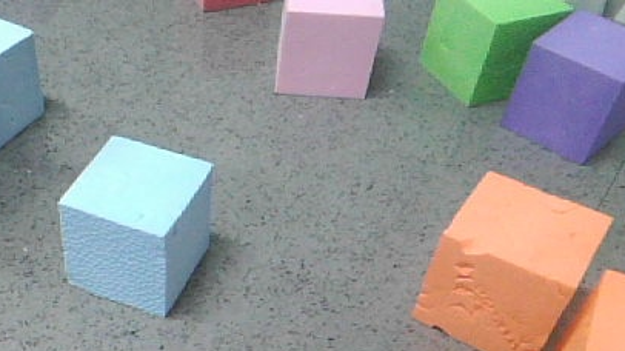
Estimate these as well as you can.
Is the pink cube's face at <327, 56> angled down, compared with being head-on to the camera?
yes

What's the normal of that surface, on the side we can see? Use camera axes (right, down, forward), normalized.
x=0.01, y=0.62, z=-0.79

